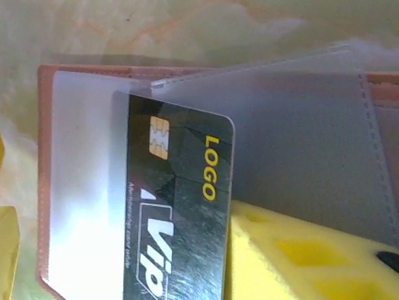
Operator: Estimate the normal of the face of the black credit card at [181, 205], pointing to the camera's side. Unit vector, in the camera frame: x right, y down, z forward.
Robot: x=-0.67, y=0.13, z=-0.73
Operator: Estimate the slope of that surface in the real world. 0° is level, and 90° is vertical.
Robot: 8 deg
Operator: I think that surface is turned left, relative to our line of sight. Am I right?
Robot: Yes
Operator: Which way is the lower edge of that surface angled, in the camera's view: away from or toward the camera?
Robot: Away
